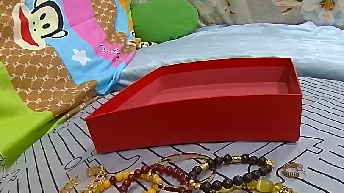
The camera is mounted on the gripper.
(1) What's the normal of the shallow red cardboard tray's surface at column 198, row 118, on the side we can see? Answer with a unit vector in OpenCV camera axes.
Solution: x=-0.31, y=0.35, z=-0.89
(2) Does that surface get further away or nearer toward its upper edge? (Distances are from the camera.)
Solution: Nearer.
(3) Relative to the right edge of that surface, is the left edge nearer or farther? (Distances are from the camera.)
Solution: Farther.
